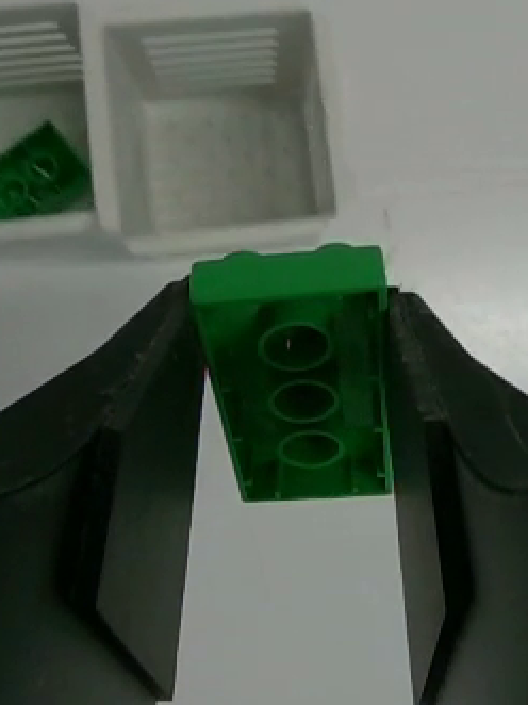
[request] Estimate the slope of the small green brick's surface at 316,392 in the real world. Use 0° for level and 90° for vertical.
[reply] 46°
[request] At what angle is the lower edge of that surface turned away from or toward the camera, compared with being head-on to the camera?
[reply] away from the camera by 50°
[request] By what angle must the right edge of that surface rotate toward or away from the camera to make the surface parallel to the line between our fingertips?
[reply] turn it toward the camera by 2°
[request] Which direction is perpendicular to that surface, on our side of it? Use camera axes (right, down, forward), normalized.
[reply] [-0.02, 0.74, -0.67]
